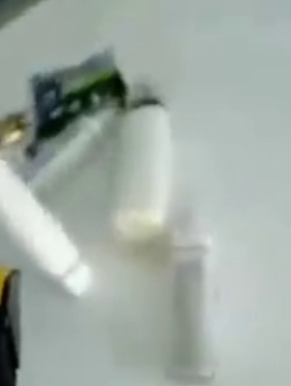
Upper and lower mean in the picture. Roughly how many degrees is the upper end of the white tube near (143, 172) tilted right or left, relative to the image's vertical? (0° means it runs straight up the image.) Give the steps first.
Ends: upper (145, 102); lower (142, 243)
Result: 1° right.

